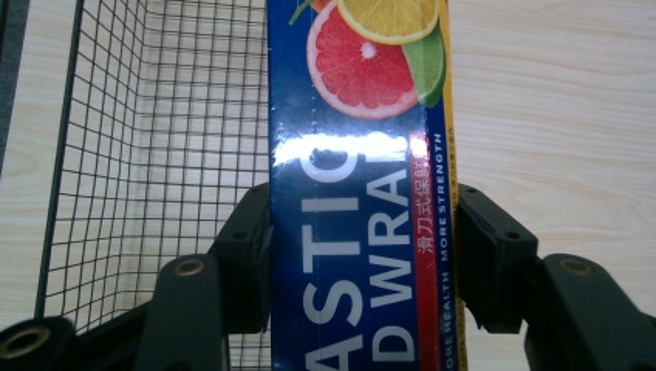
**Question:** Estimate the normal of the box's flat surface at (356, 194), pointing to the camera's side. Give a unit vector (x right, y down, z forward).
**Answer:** (-0.01, -0.11, -0.99)

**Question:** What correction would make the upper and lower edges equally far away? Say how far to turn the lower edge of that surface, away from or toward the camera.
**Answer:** turn it 5 degrees away from the camera

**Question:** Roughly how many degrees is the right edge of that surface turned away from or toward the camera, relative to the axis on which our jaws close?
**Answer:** 0 degrees

